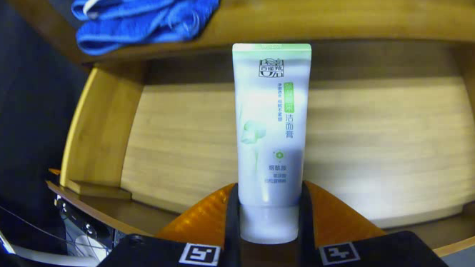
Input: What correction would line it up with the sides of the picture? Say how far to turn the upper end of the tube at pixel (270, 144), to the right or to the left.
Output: 0 degrees
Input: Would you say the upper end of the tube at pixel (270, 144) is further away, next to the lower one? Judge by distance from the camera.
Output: nope
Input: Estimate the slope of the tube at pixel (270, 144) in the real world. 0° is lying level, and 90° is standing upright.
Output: 21 degrees
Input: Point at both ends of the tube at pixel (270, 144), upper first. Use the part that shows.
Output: (270, 43) and (270, 245)
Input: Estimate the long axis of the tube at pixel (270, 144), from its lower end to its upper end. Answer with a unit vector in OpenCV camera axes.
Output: x=0.00, y=-0.99, z=-0.15
